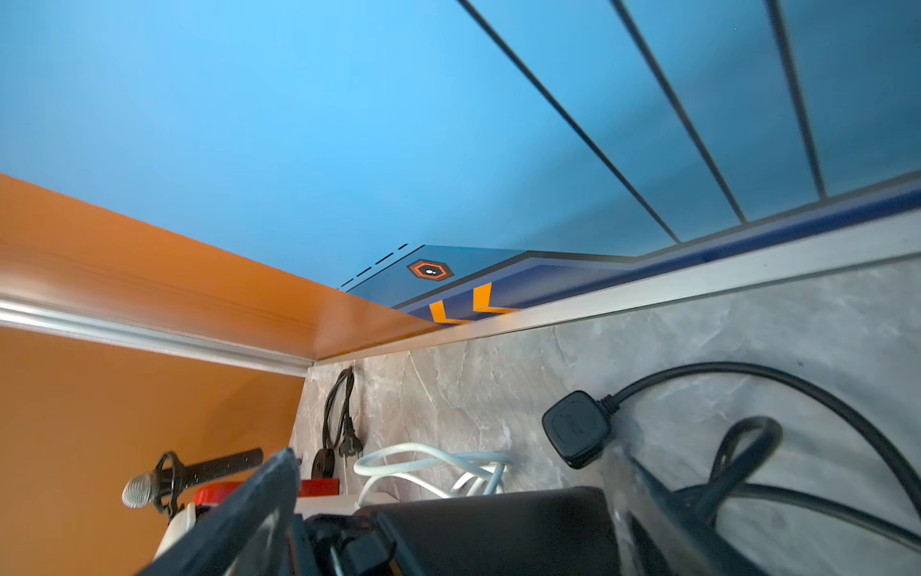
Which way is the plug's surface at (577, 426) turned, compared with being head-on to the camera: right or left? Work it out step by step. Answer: Normal (right, down, forward): [-0.50, -0.53, -0.68]
Result: left
